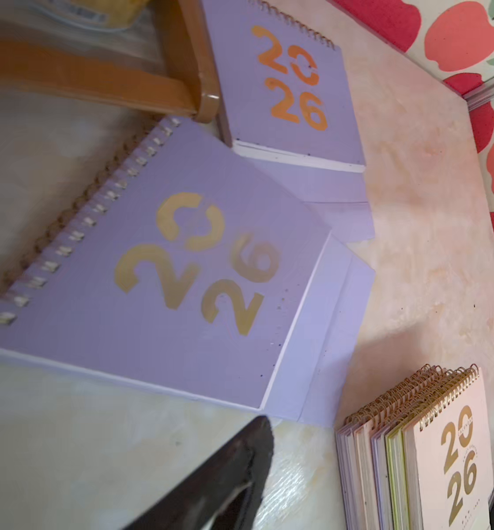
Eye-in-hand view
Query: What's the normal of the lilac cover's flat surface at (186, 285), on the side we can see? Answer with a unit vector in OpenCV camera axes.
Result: (0.38, -0.16, -0.91)
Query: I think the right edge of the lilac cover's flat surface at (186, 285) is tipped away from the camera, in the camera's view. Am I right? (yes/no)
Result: Yes.
